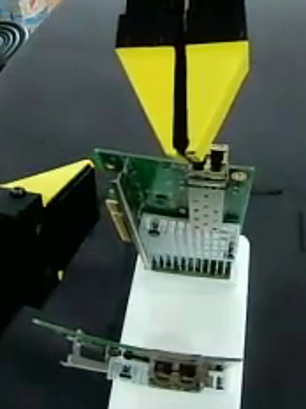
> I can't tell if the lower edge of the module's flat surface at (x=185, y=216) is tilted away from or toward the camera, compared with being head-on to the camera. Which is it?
away from the camera
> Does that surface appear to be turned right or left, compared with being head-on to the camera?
left
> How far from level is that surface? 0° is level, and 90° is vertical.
85°
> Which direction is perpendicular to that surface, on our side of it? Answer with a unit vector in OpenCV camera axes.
x=-0.21, y=0.83, z=-0.52
